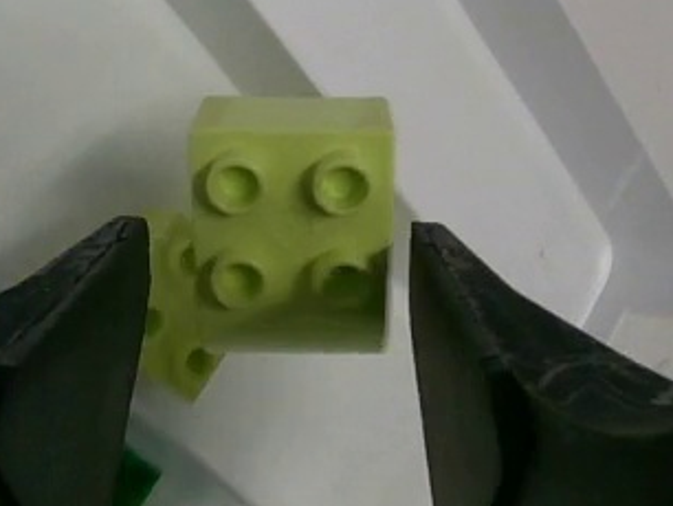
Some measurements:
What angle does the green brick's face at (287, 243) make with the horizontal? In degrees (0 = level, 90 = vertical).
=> 43 degrees.
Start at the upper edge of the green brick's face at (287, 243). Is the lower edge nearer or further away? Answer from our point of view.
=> Further away.
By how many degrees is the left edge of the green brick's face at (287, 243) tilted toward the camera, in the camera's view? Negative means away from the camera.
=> -6
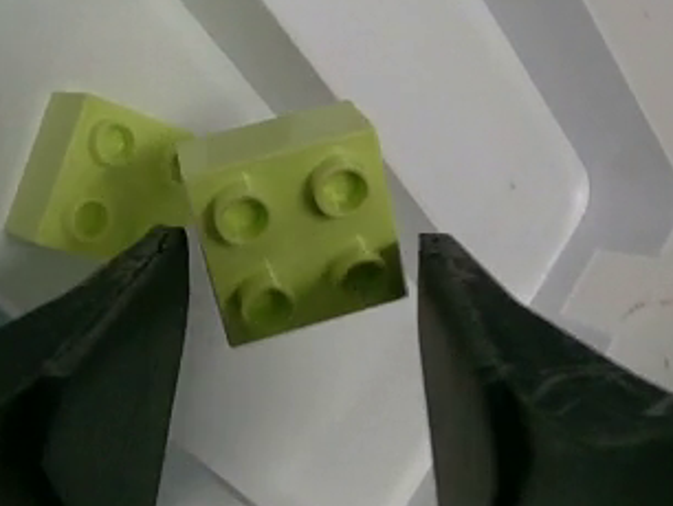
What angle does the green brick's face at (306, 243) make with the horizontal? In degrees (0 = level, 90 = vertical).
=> 28 degrees.
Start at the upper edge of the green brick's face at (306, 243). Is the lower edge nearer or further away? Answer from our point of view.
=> Further away.
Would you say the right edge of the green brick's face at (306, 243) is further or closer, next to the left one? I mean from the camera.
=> Further.
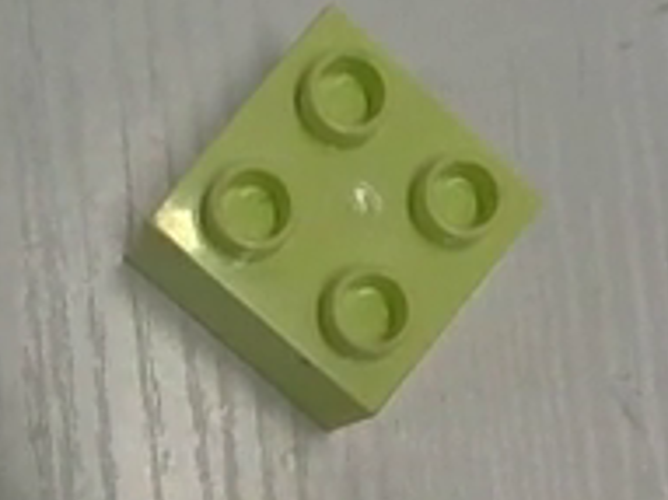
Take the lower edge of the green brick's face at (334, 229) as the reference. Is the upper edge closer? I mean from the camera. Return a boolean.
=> False
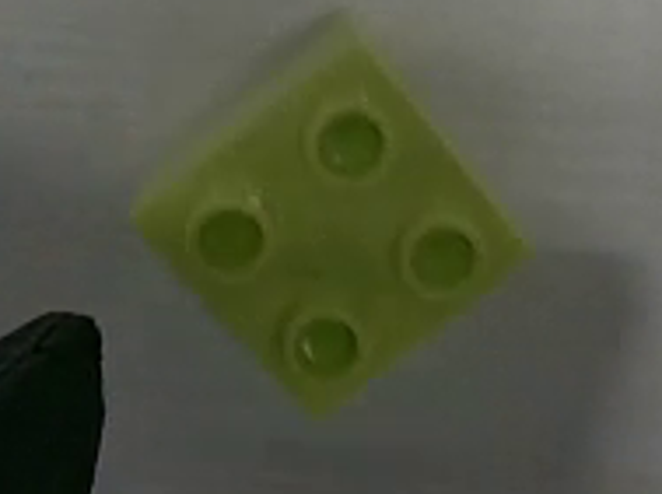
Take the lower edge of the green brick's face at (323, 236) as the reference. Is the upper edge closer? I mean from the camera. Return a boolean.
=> True
